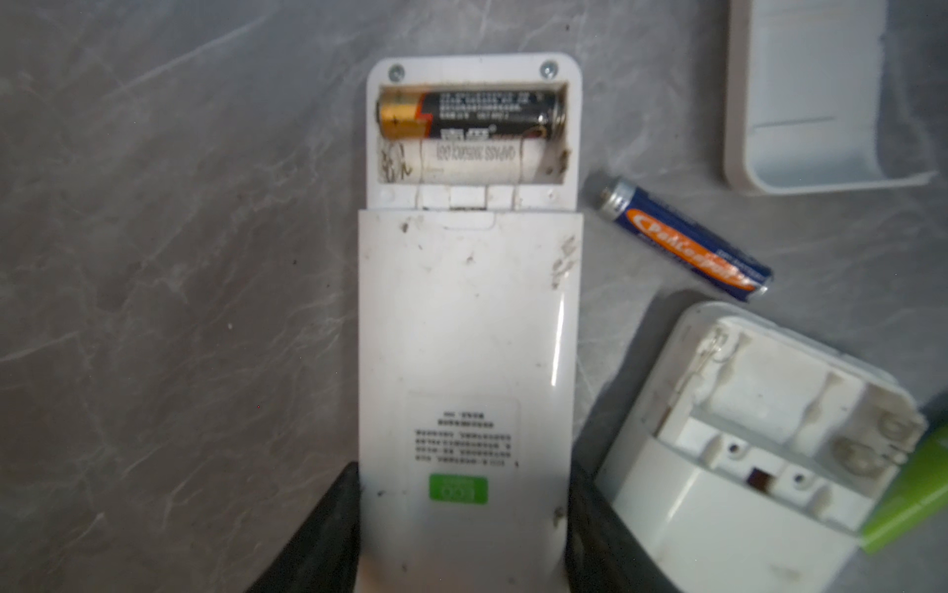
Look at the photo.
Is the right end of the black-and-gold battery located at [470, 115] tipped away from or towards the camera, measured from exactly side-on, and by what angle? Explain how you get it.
Ends: right [566, 114]; left [376, 116]
Axis, left to right (right, down, forward): x=1.00, y=0.02, z=-0.03
Result: towards the camera by 3°
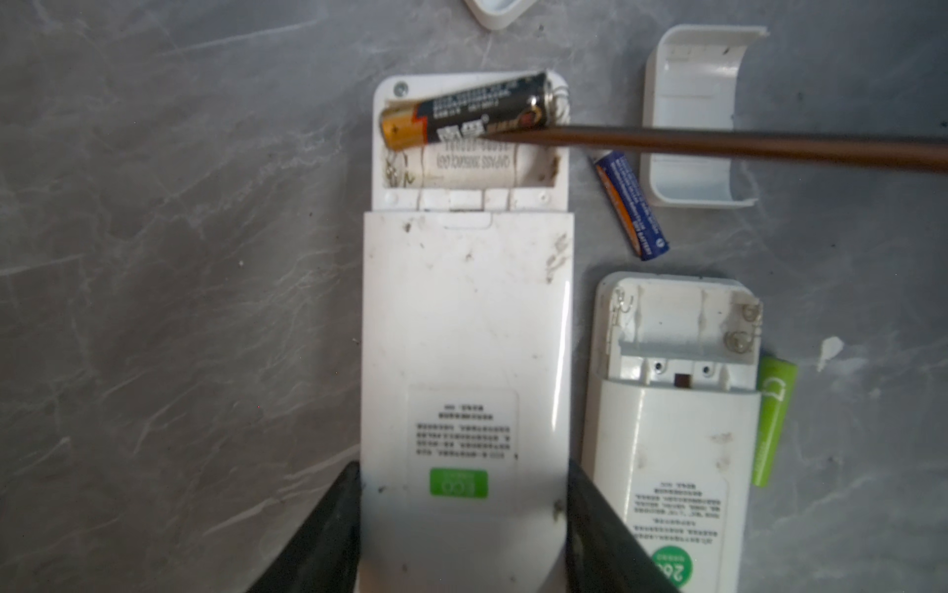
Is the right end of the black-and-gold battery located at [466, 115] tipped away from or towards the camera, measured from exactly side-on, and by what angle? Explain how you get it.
Ends: right [553, 97]; left [382, 133]
Axis, left to right (right, down, forward): x=0.98, y=-0.10, z=-0.16
Result: towards the camera by 7°
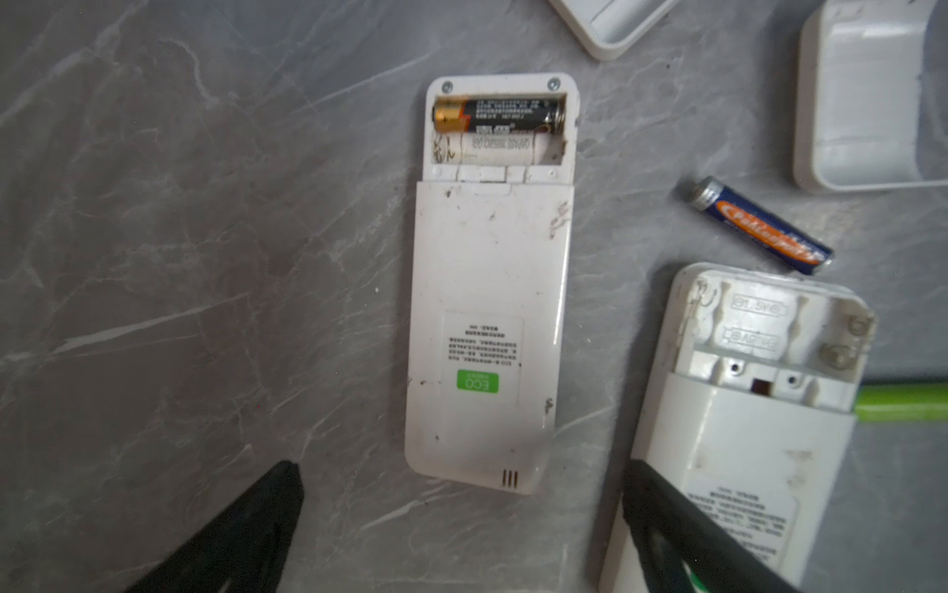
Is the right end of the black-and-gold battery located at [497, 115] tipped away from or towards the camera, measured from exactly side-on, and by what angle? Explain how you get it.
Ends: right [564, 115]; left [432, 116]
Axis, left to right (right, down, forward): x=0.99, y=0.08, z=-0.14
Result: towards the camera by 6°
